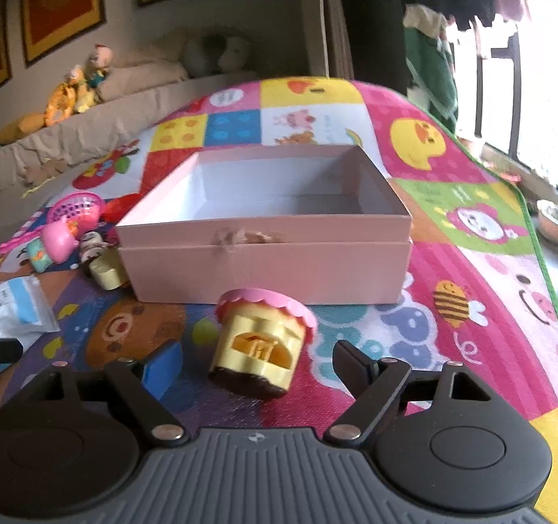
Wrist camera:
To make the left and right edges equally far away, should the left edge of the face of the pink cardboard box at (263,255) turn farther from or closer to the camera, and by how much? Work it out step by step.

Normal (right, down, forward): (-0.04, 0.51, -0.86)
Result: Turn it 5 degrees closer to the camera

